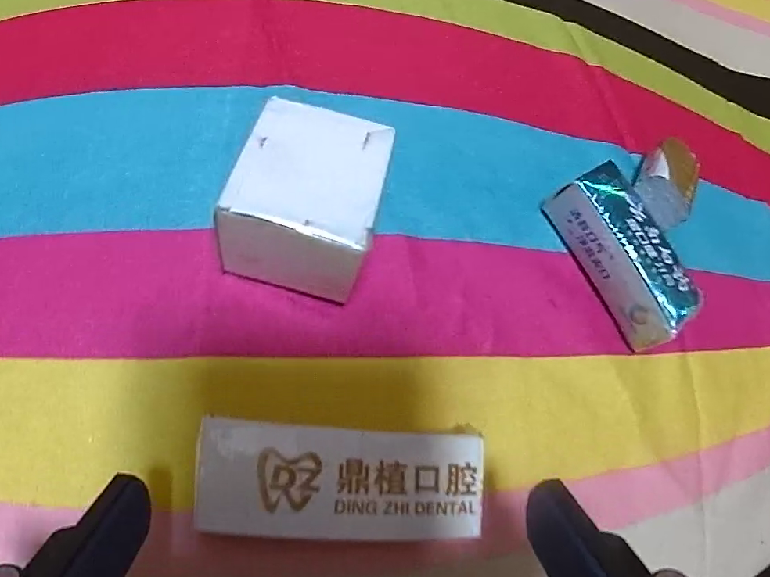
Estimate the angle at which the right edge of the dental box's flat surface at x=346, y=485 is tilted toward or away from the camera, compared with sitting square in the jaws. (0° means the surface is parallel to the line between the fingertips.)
away by 11°
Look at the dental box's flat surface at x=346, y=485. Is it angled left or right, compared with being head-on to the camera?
right
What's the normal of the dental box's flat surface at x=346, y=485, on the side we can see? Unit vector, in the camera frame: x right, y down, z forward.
x=0.30, y=-0.33, z=-0.89
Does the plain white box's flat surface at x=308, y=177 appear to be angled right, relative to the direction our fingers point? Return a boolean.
true
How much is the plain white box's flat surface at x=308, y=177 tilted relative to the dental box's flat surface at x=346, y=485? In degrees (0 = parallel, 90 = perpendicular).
4°
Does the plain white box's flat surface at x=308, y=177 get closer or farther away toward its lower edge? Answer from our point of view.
closer
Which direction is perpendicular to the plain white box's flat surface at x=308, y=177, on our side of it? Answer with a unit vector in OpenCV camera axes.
x=0.26, y=-0.39, z=-0.88
